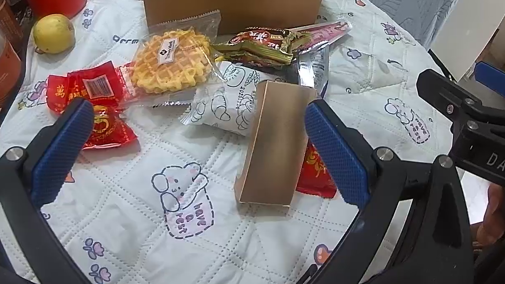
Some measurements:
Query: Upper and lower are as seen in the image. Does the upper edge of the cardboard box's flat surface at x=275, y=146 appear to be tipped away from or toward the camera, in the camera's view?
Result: toward
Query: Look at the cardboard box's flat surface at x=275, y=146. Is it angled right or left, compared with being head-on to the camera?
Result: right
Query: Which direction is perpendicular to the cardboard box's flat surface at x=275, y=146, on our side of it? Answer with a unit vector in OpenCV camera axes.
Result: x=0.19, y=0.14, z=-0.97
